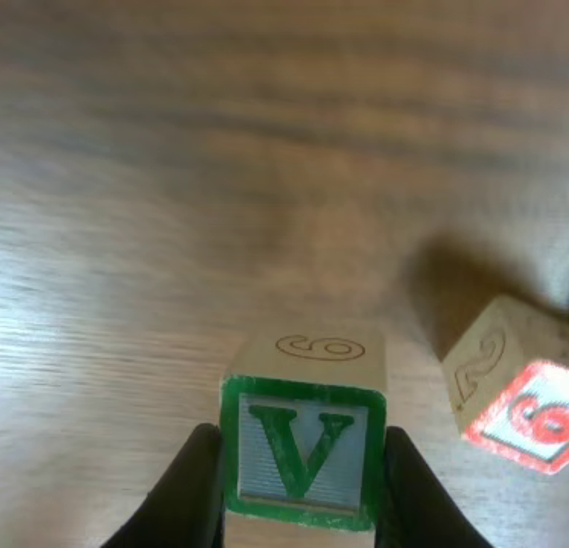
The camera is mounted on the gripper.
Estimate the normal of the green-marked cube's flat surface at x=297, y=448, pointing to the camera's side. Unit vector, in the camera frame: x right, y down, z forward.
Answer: (-0.14, 0.04, -0.99)
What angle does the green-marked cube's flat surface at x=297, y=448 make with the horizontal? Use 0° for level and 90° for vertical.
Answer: 26°
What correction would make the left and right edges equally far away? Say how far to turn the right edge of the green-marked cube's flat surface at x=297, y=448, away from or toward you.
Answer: Turn it 7° away from me
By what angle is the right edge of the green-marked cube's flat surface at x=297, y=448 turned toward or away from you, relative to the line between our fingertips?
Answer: 6° toward
